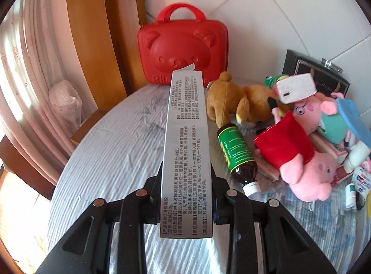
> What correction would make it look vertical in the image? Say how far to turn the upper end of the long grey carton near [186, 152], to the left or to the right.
turn it left by 1 deg
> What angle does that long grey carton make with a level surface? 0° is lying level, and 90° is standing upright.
15 deg
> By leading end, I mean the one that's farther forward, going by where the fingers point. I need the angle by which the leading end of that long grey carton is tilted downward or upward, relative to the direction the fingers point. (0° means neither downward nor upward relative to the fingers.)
up by 45 deg
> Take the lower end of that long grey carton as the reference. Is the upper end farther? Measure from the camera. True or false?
true
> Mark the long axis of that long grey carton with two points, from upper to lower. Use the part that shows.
[187, 64] and [184, 239]
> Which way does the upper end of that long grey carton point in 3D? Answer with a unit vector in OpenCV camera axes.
[0.02, -0.89, 0.45]
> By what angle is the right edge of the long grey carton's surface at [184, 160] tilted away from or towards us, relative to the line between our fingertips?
away by 1 deg
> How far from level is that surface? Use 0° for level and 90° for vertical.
16 deg
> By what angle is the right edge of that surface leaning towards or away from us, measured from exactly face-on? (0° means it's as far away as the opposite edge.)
away by 2 deg
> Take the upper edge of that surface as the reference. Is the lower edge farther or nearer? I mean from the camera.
nearer
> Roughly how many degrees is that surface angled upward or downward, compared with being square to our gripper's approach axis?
up by 45 deg
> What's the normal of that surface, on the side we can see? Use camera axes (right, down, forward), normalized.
[0.03, -0.45, -0.89]
